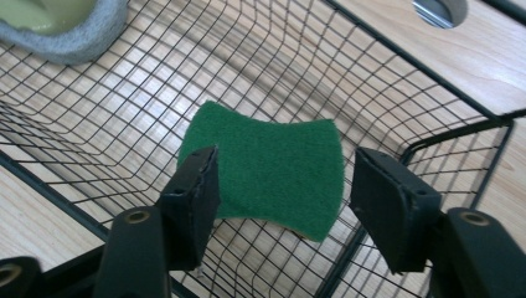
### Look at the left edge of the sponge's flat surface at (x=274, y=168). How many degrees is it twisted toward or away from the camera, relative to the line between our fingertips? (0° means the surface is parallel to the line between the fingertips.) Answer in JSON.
{"direction": "toward", "degrees": 2}

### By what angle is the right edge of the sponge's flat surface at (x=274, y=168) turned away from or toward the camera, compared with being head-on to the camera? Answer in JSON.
{"direction": "away", "degrees": 5}

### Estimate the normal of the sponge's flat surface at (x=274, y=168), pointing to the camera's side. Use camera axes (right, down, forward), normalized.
(0.05, -0.18, -0.98)

